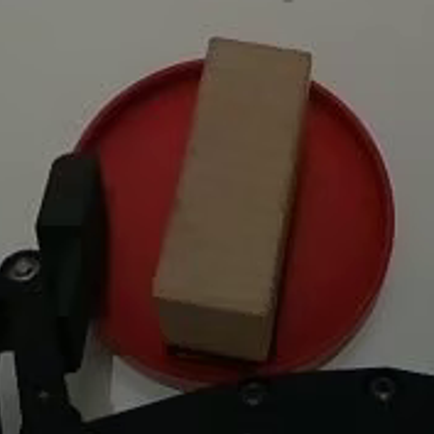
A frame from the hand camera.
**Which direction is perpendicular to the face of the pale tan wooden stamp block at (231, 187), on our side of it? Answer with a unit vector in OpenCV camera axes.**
[-0.04, -0.39, -0.92]

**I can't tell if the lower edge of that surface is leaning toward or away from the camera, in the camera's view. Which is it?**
toward the camera

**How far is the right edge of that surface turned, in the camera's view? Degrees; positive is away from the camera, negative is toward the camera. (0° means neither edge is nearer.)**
-2

